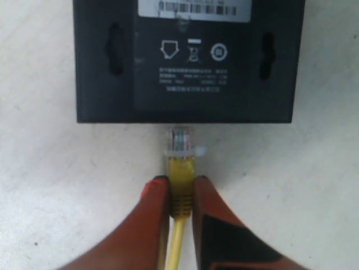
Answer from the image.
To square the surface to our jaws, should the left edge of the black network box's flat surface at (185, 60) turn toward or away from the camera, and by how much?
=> Turn it away from the camera by 9 degrees.
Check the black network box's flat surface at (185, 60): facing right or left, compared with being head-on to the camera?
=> Right.
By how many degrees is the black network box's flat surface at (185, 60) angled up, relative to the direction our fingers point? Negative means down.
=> 10
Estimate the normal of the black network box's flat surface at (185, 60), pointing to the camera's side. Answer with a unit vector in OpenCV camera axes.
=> (0.16, 0.23, -0.96)
